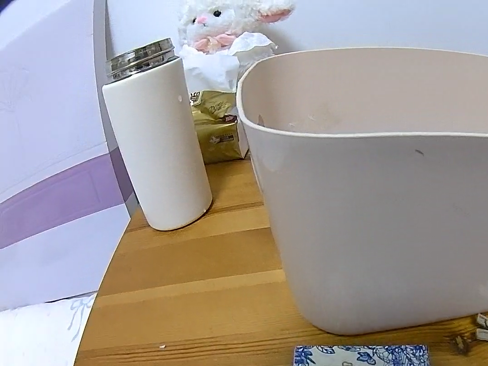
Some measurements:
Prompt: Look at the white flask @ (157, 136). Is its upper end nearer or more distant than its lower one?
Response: nearer

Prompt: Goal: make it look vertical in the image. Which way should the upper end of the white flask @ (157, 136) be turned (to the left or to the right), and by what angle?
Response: turn it 16° right

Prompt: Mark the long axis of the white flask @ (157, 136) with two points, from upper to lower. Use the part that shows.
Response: (136, 48) and (187, 224)

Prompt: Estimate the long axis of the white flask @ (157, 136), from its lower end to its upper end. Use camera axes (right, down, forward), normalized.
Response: (-0.20, -0.84, -0.50)

